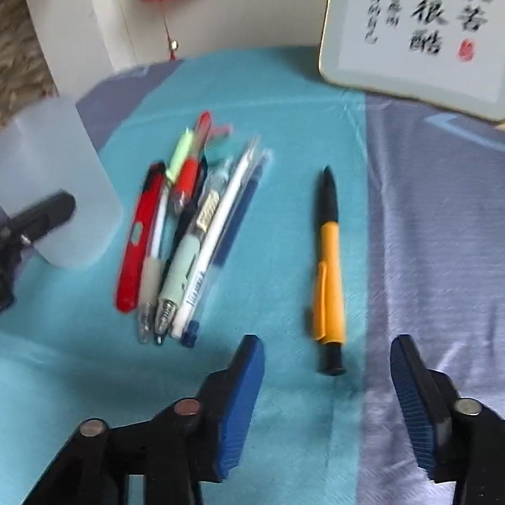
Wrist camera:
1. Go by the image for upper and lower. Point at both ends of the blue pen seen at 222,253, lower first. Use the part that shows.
186,347 and 263,160
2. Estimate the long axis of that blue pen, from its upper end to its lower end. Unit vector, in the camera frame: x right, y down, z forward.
x=-0.29, y=0.80, z=-0.53
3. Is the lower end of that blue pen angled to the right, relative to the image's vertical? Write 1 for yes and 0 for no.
0
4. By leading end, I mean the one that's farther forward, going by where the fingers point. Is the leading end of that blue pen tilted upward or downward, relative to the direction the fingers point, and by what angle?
Up by 40°.
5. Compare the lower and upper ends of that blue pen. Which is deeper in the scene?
Upper.
